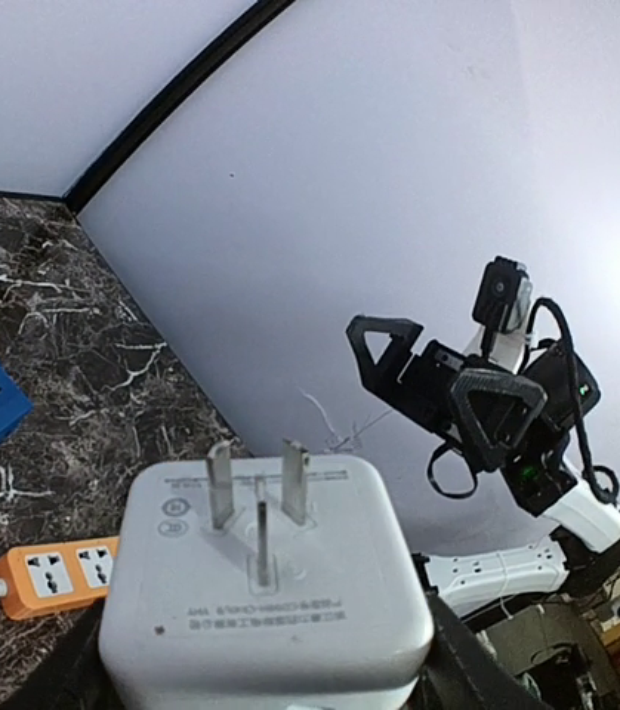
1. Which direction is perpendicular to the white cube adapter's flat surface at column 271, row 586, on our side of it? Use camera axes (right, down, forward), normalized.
x=0.05, y=-0.87, z=-0.48
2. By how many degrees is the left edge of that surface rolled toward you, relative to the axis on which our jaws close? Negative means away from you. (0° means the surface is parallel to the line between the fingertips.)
1
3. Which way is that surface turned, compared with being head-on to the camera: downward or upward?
up
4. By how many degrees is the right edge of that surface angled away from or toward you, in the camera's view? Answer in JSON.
{"direction": "away", "degrees": 1}
